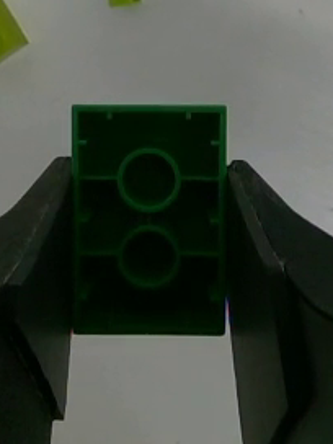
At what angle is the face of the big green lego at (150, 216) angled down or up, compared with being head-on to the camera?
down by 5°
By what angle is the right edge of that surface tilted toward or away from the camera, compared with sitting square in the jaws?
0°
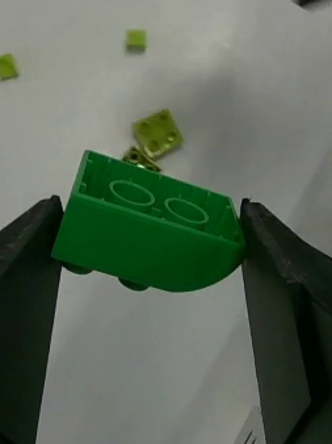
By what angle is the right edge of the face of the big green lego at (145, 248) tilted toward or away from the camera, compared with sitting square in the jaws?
0°
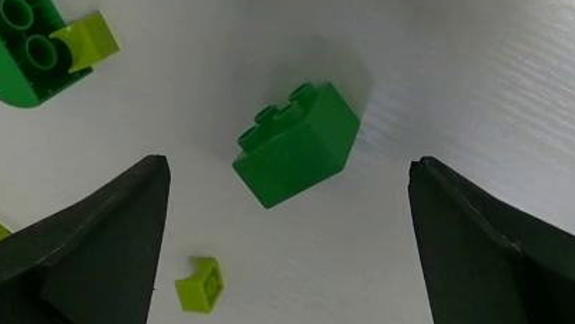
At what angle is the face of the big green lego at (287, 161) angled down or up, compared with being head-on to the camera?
down by 30°
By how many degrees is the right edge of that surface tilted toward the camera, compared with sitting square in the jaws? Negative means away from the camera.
15
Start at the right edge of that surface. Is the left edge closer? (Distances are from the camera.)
no
